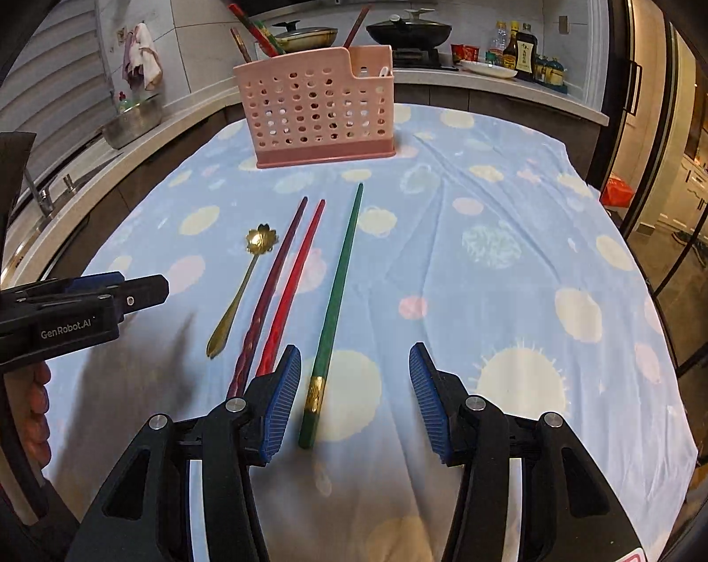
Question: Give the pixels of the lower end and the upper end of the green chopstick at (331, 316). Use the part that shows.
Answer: (305, 448) and (361, 183)

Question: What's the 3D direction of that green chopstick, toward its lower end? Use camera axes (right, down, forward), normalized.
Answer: x=-0.13, y=0.76, z=-0.64

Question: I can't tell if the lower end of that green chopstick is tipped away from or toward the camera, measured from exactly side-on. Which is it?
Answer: Toward the camera.

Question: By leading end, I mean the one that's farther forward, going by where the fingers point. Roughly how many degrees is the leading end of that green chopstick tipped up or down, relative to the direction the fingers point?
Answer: Up by 36 deg.

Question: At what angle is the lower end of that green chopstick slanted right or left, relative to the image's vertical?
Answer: Left by 12 deg.

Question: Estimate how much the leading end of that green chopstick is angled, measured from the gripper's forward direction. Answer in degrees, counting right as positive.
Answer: 9

